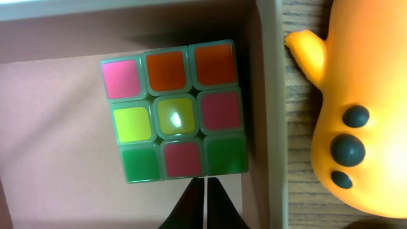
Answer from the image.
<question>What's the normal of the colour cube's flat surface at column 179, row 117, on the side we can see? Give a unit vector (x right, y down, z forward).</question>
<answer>x=-0.07, y=0.14, z=-0.99</answer>
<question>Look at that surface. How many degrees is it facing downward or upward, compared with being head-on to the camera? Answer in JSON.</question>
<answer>{"direction": "down", "degrees": 9}</answer>
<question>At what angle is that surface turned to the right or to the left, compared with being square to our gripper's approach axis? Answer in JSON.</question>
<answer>{"direction": "left", "degrees": 4}</answer>
